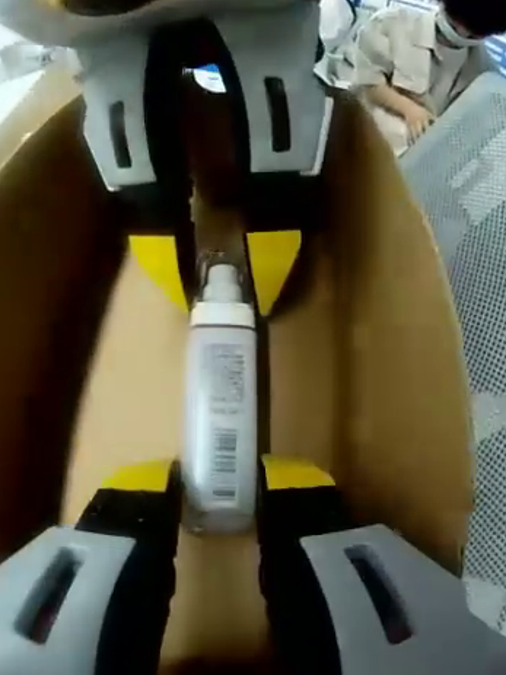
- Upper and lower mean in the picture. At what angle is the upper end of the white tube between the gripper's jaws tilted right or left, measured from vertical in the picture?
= 0 degrees
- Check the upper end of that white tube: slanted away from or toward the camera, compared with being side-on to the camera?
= Away from the camera
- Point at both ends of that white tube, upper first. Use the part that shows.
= (220,264) and (221,532)
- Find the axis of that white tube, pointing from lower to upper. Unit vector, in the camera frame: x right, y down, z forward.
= (-0.05, -0.91, 0.41)
